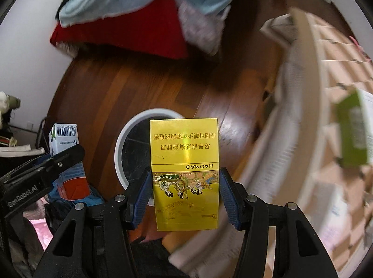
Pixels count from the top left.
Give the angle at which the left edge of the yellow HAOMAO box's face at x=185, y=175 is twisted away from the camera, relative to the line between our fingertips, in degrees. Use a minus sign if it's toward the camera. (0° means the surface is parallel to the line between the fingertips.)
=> 0
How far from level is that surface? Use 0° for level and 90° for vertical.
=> 15 degrees
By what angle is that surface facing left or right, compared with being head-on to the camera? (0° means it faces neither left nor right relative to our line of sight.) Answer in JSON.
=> {"direction": "none", "degrees": 0}
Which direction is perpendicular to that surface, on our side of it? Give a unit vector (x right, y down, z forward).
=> (0.00, -0.05, -1.00)
